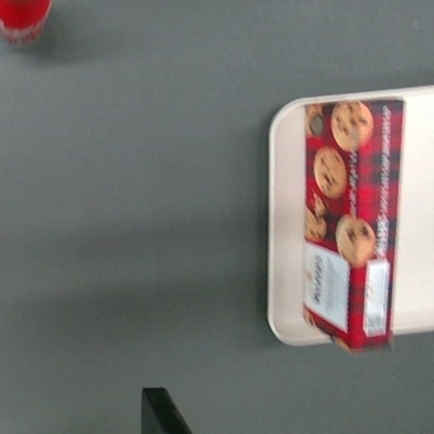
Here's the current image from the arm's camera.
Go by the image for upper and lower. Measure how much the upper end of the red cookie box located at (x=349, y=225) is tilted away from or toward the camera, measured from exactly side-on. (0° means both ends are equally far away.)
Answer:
13 deg toward
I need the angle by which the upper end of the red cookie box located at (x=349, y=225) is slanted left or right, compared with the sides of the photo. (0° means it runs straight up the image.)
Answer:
1 deg right
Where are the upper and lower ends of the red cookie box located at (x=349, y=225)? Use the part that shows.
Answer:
(x=352, y=100) and (x=346, y=349)
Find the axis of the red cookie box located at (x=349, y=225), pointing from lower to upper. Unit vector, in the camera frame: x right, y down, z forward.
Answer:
[-0.04, -0.98, -0.19]
